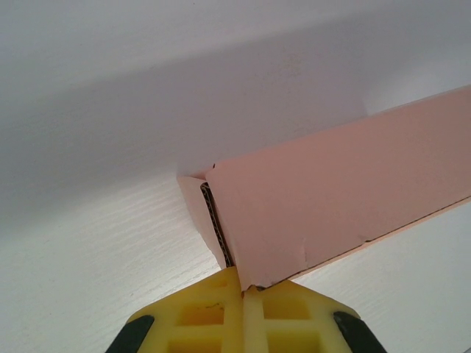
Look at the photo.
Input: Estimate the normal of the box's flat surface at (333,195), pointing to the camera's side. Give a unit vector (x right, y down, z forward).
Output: (0.21, -0.42, -0.89)
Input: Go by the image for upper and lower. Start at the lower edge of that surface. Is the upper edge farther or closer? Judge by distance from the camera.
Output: farther
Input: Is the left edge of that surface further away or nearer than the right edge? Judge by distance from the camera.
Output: nearer
